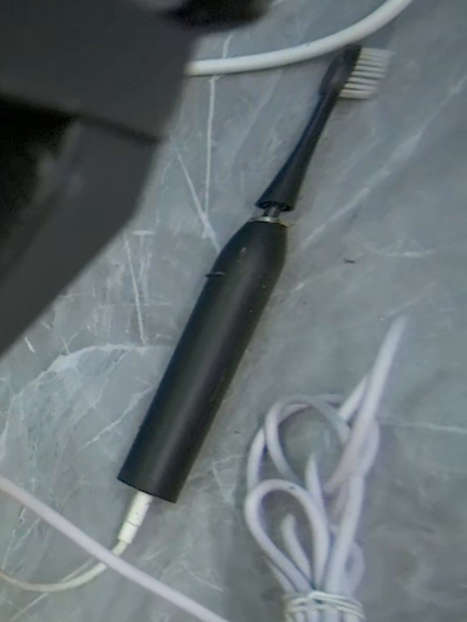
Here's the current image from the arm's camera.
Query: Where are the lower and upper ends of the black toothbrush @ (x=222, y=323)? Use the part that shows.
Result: (x=118, y=545) and (x=353, y=43)
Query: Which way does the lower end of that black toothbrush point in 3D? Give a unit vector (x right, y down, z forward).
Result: (-0.30, 0.91, -0.28)
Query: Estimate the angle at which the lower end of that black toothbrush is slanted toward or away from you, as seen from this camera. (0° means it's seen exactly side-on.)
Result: toward by 17 degrees
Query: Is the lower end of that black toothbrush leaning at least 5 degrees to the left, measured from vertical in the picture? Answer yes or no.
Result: yes
